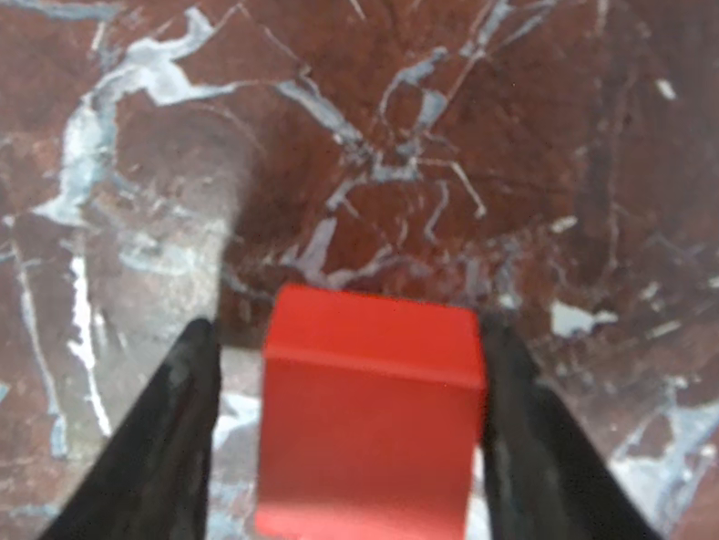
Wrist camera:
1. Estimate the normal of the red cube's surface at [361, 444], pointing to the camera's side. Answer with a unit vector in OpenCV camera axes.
[-0.07, 0.53, -0.85]
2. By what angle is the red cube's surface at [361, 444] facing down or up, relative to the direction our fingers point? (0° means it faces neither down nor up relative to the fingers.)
up by 17°
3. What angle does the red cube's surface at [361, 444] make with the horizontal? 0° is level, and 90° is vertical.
2°
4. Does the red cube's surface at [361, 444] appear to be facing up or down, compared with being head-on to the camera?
down
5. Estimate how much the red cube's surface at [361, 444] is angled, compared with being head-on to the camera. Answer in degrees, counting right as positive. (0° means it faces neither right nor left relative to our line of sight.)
-5
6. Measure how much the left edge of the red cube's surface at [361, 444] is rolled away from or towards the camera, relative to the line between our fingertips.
away by 6°
